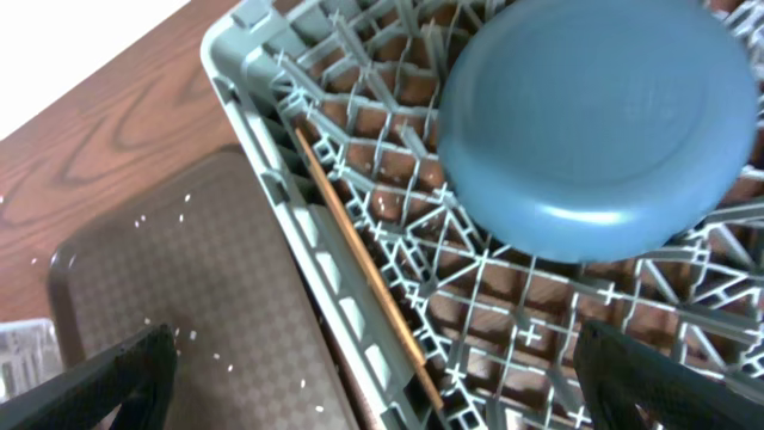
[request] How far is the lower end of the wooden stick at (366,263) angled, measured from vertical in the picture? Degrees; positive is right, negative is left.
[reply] 28
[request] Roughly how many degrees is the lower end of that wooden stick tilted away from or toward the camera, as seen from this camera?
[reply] 9 deg toward
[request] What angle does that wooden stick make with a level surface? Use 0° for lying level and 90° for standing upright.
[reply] 1 deg
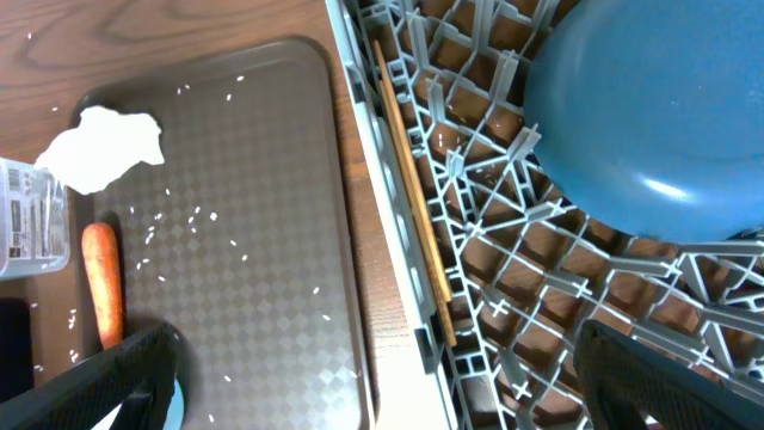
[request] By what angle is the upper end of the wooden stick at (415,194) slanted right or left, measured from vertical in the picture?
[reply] 15 deg left
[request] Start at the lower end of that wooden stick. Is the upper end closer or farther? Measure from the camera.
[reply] Farther
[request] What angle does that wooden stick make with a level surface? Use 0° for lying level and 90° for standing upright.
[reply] 0 deg
